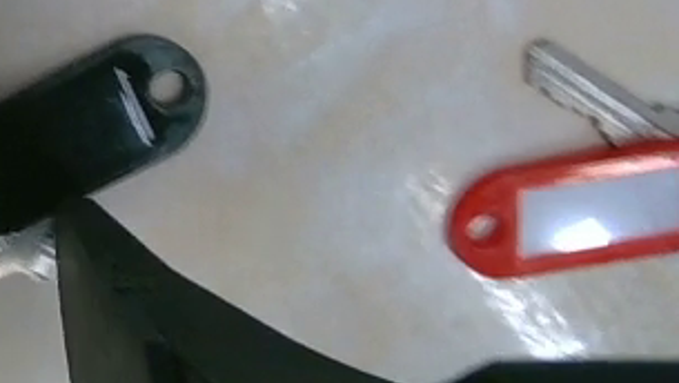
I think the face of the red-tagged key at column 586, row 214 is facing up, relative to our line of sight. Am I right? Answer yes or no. no
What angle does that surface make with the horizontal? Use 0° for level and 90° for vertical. 4°
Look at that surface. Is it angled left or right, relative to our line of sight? right
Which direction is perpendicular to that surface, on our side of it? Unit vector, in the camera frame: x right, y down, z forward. [0.37, 0.41, -0.84]
